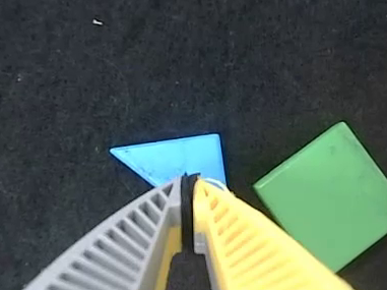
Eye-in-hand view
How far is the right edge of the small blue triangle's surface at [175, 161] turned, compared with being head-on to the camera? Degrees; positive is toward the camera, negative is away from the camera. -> 10
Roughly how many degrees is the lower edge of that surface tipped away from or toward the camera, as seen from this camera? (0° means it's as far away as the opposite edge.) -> 0°
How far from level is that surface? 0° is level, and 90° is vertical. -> 7°
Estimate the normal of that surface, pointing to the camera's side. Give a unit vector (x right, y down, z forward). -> x=-0.13, y=-0.04, z=-0.99
